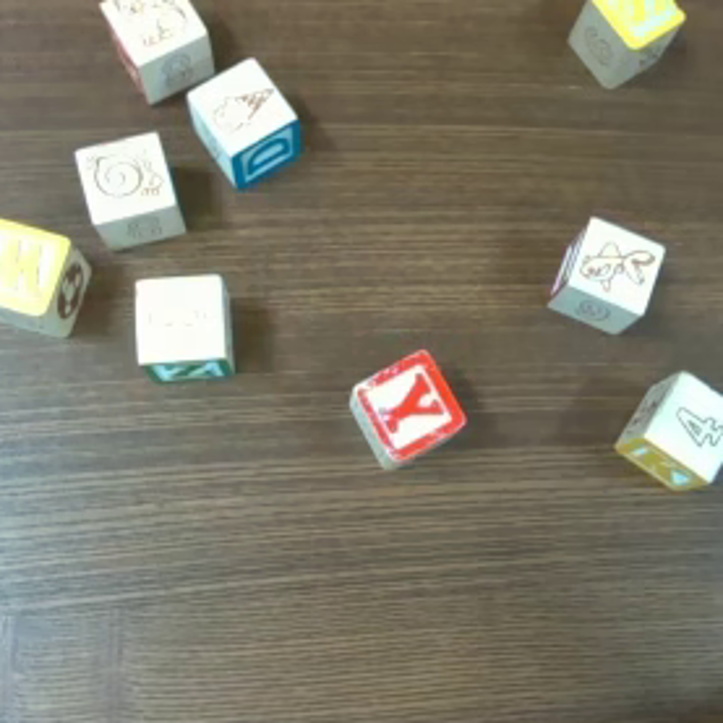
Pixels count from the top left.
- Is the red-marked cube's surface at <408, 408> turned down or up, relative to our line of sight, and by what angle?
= up by 10 deg
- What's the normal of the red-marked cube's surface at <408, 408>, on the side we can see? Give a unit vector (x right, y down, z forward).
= x=0.05, y=-0.22, z=-0.97
